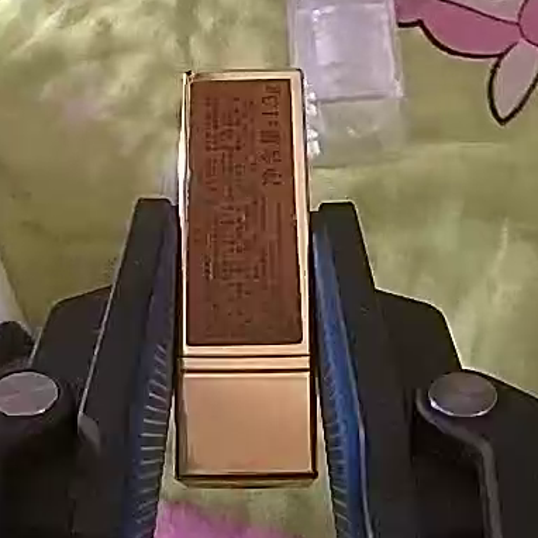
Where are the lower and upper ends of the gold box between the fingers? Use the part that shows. <239, 484> and <247, 70>
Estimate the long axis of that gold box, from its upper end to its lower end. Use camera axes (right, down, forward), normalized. x=0.00, y=0.95, z=-0.31
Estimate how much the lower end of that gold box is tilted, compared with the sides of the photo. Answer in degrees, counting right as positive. -1
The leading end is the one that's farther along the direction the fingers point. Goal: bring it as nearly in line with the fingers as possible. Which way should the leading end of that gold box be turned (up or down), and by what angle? Turn it 40 degrees down
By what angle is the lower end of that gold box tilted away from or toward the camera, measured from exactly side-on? 18 degrees toward
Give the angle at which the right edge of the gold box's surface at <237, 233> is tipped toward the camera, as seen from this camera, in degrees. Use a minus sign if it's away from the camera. 7
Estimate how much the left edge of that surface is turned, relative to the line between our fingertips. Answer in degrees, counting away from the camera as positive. 6
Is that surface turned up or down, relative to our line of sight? Up
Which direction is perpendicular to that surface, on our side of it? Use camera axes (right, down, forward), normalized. x=-0.08, y=-0.33, z=-0.94
